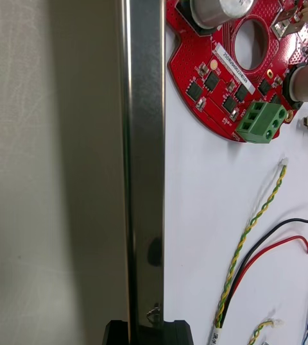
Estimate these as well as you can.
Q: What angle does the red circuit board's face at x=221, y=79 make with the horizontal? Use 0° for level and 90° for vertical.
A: 3 deg
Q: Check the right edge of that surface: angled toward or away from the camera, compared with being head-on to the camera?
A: away
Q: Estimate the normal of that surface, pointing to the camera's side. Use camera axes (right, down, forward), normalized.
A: x=0.45, y=0.15, z=-0.88
